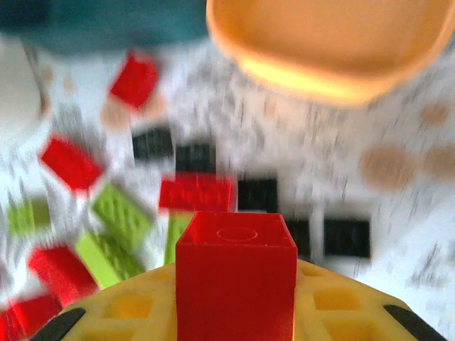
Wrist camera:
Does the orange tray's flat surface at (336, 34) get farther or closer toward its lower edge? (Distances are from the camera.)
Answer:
closer
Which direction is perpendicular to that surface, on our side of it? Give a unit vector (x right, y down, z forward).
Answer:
(-0.26, -0.13, -0.96)
